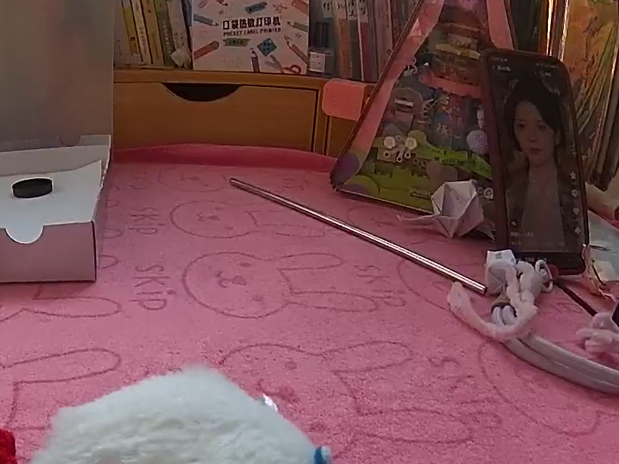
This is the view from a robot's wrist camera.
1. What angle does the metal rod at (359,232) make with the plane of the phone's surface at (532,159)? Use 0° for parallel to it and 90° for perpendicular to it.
39°
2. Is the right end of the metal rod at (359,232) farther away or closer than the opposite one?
closer
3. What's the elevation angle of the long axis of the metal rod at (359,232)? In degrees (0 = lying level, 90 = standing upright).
0°
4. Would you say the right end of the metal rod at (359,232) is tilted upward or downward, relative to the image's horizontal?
down
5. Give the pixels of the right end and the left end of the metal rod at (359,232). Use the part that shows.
(485,291) and (229,180)
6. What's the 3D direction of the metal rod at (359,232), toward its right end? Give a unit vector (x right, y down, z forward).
(0.74, 0.32, -0.59)
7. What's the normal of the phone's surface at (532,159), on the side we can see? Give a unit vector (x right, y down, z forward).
(0.09, -0.09, -0.99)
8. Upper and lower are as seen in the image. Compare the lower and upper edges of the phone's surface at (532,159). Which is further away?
upper
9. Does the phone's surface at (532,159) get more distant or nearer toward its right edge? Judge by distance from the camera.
more distant
